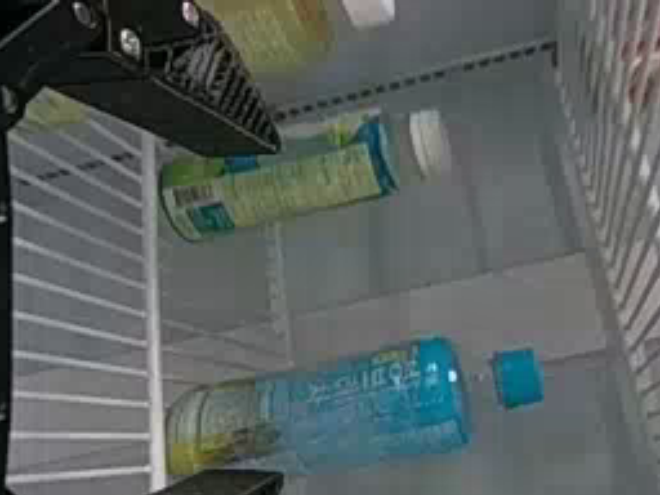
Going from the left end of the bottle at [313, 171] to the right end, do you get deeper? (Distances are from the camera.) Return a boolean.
False

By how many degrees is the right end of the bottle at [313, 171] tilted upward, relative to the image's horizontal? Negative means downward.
15

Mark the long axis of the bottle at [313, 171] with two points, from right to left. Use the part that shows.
[447, 135] and [165, 212]

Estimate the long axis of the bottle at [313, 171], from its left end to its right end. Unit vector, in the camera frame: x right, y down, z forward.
[0.92, -0.26, -0.29]

